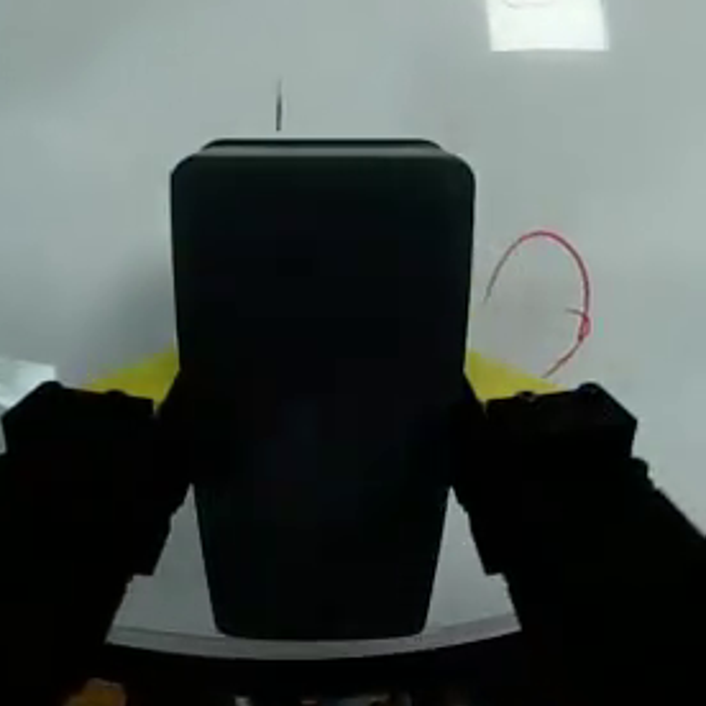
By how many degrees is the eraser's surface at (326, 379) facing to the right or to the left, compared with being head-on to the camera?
right by 1 degree
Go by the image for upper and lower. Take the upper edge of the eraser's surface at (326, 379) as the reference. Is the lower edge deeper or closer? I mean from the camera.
deeper
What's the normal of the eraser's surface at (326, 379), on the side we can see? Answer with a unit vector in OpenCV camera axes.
[0.06, 0.39, -0.92]
